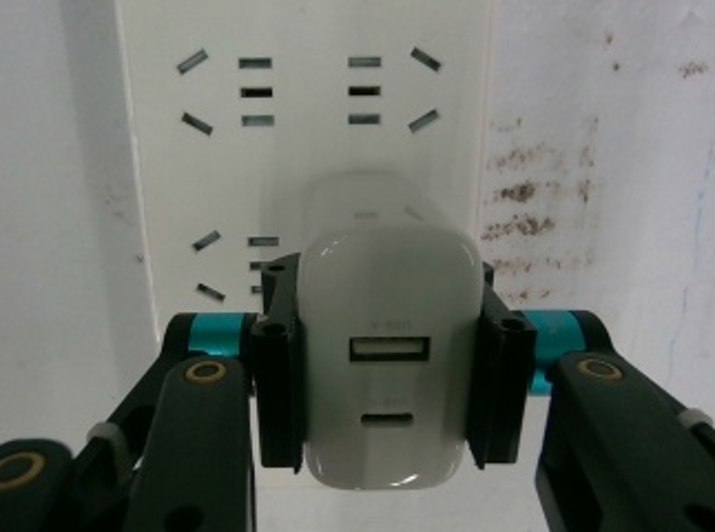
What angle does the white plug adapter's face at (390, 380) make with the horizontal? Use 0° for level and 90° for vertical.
2 deg.
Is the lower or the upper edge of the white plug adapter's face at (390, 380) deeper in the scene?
The lower edge.
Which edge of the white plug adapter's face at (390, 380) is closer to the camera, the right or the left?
The left edge.
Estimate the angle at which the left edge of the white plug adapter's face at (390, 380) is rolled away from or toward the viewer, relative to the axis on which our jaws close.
0 deg.
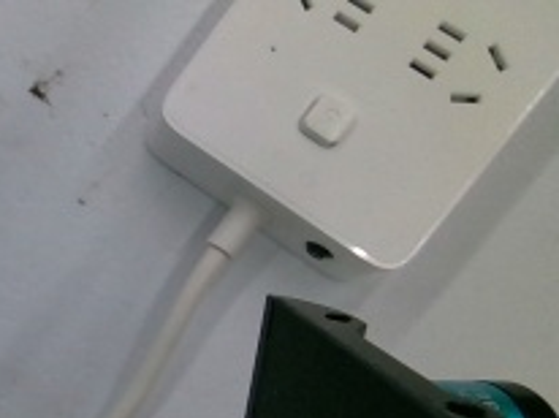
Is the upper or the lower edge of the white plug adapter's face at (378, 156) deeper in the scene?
The upper edge.
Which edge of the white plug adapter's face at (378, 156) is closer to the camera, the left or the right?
The left edge.
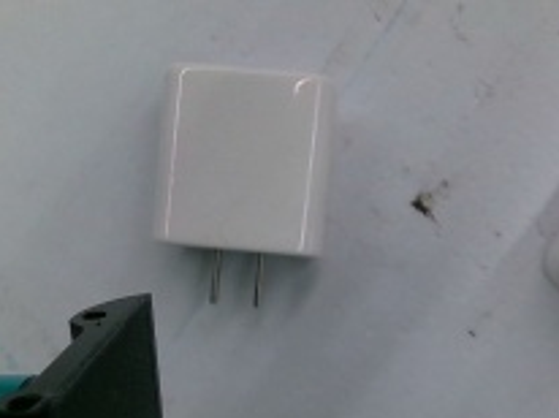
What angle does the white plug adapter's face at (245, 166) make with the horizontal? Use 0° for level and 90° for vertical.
4 deg.
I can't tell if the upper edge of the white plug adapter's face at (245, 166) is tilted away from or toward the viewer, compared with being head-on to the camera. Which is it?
Away from the viewer.
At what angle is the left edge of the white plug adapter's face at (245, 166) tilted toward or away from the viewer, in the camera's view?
Away from the viewer by 8 deg.
